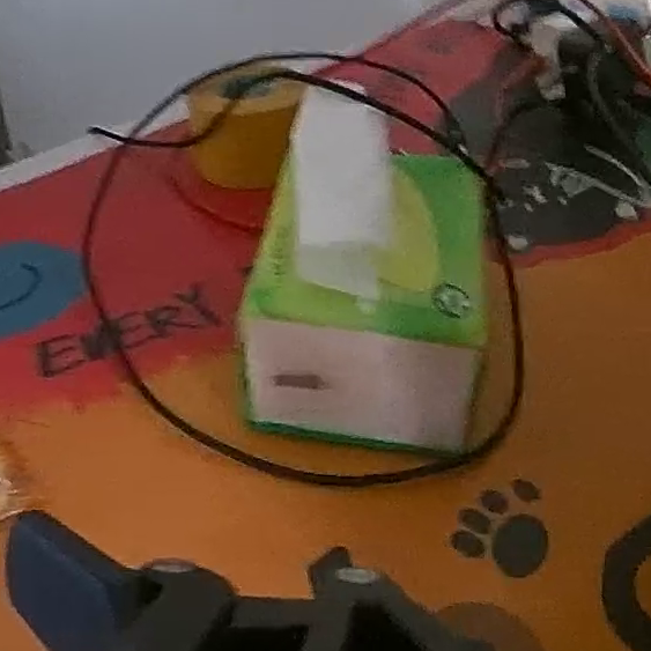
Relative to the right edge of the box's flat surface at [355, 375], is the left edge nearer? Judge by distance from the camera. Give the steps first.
Normal (right, down, forward): (-0.12, 0.61, -0.78)
Result: nope
